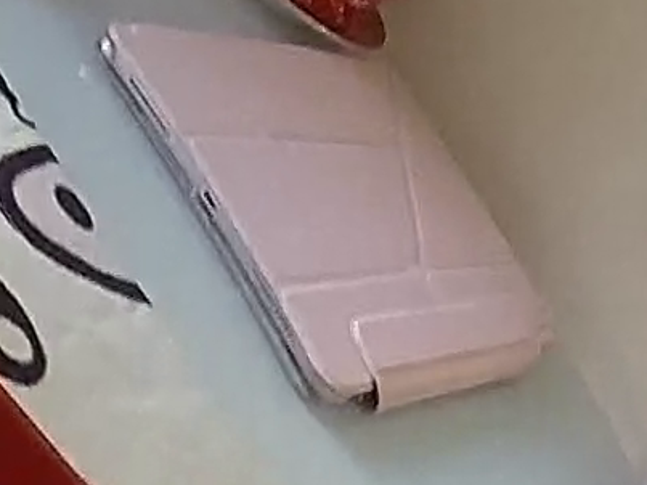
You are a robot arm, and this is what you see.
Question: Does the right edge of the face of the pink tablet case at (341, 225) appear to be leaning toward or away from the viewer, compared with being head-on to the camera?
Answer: Away.

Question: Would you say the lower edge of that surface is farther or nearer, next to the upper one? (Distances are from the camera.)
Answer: Nearer.

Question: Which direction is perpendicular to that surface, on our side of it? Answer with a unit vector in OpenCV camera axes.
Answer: x=0.69, y=-0.56, z=-0.47

